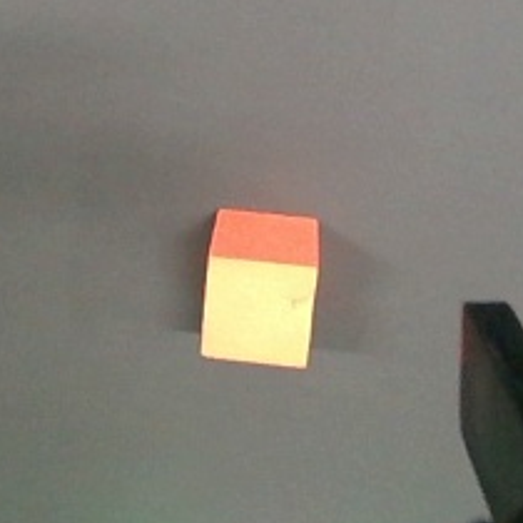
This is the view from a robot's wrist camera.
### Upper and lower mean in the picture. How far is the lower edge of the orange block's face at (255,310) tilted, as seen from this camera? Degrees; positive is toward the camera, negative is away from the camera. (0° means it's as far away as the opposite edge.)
-28

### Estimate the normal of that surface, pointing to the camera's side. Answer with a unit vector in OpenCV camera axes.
(-0.01, 0.43, -0.90)

